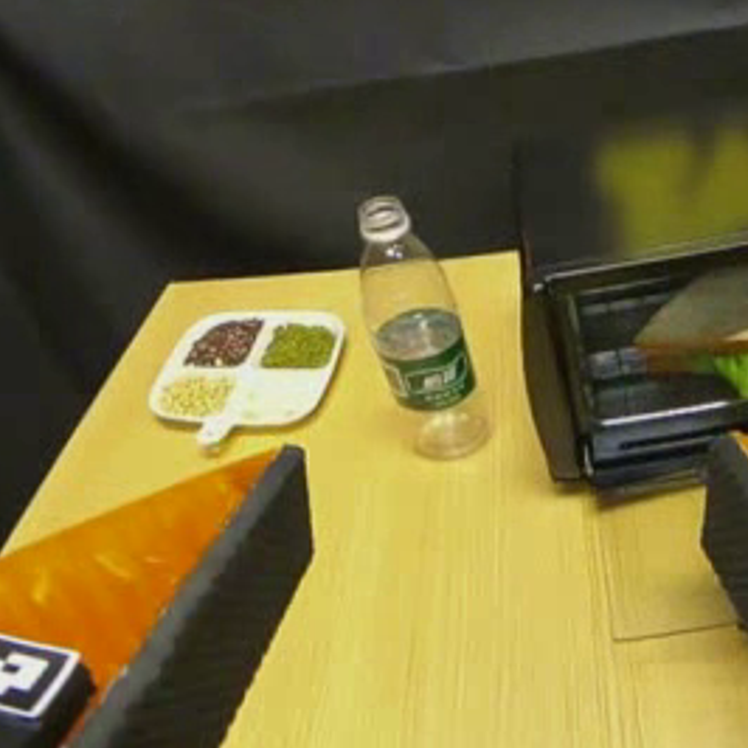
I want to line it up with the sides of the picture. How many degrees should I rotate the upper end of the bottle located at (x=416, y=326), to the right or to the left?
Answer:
Turn it 17 degrees to the right
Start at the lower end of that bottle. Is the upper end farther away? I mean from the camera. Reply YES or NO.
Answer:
NO
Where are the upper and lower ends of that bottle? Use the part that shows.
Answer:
(x=378, y=195) and (x=458, y=456)
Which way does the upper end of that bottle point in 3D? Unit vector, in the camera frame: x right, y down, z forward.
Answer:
(-0.24, -0.84, -0.49)
